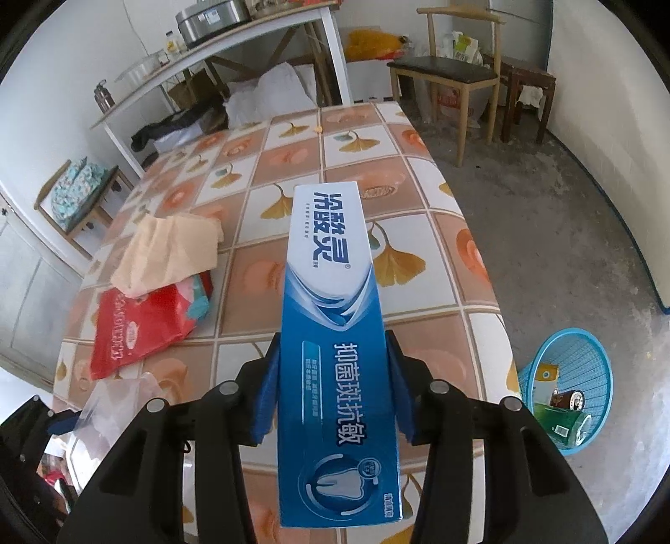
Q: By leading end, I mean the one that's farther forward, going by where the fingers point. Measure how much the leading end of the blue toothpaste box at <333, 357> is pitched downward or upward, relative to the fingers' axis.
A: 41 degrees upward
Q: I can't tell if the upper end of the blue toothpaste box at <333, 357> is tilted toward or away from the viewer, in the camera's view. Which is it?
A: away from the viewer
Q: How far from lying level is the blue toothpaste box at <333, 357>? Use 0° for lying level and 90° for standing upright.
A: 0 degrees
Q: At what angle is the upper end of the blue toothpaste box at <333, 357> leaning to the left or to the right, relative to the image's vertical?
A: 1 degree to the left
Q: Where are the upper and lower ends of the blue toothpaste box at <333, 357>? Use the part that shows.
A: <329, 182> and <337, 528>
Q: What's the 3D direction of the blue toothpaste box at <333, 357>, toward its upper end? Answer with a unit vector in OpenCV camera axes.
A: x=-0.03, y=-0.82, z=0.58
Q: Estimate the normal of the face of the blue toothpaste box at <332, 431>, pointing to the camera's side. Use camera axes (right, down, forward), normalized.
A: x=-0.05, y=-0.62, z=-0.78
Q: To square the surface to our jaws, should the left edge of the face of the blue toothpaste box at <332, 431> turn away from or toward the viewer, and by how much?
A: turn it 3 degrees toward the viewer
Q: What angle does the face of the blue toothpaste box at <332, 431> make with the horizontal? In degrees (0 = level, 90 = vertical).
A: 10 degrees
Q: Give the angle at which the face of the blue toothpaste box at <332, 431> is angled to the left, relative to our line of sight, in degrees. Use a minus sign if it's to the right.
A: 3
